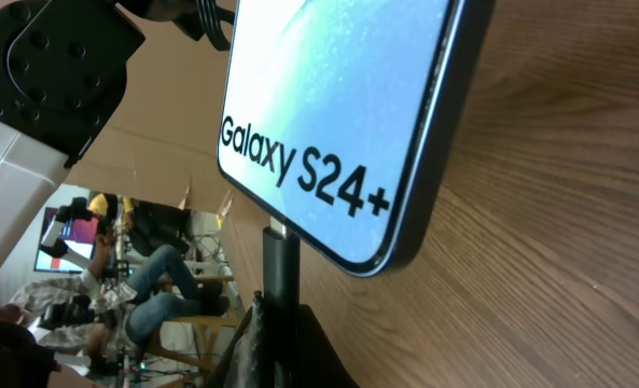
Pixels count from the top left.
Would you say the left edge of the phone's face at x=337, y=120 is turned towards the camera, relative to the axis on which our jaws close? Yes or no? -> no
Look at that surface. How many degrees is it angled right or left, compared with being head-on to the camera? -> left by 49°
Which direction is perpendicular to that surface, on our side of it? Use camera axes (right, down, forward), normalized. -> x=-0.77, y=-0.05, z=-0.64
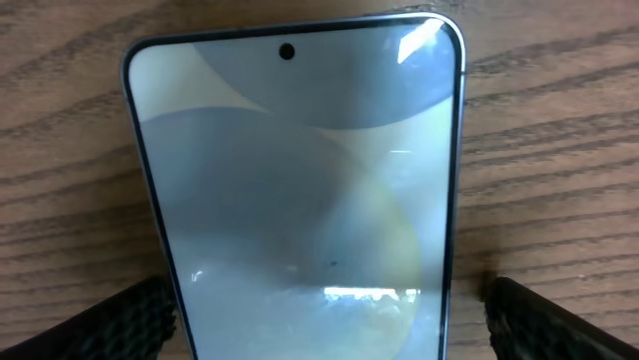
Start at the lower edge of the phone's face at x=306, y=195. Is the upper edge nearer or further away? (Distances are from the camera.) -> nearer
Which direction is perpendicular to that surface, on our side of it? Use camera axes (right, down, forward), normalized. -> x=-0.04, y=0.32, z=-0.95
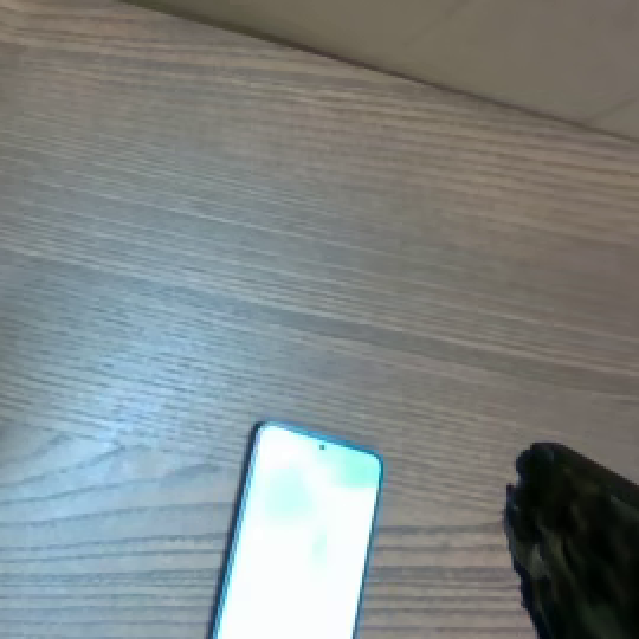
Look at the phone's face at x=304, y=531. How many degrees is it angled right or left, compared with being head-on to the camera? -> right by 24°
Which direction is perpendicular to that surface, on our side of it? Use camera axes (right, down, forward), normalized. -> x=0.43, y=-0.10, z=-0.90
